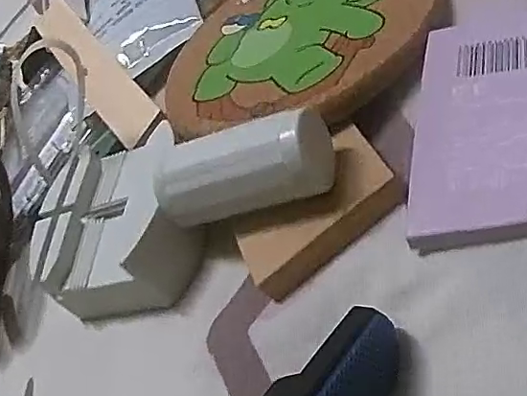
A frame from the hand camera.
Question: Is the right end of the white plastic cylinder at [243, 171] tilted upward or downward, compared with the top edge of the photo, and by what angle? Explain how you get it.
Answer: Ends: right [333, 144]; left [154, 198]
Result: up by 17 degrees

